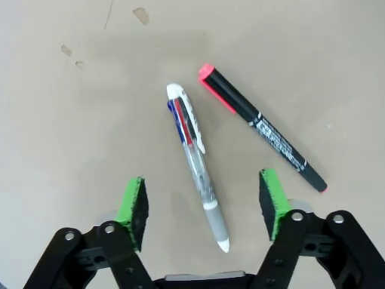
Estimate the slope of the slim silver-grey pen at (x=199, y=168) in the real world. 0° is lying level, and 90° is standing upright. 1°
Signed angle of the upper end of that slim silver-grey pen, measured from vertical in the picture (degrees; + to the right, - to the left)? -17
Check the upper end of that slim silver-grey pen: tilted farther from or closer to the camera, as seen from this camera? closer
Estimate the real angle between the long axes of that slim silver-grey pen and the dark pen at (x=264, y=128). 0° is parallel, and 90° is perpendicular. 32°
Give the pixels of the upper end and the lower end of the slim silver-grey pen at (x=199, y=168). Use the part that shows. (x=173, y=83) and (x=225, y=252)
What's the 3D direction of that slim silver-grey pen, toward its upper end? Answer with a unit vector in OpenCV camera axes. [-0.27, -0.89, -0.37]
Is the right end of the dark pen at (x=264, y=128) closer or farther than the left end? farther
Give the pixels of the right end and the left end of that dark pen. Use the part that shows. (x=325, y=189) and (x=200, y=68)
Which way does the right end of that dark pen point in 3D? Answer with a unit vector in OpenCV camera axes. [0.74, 0.64, 0.22]
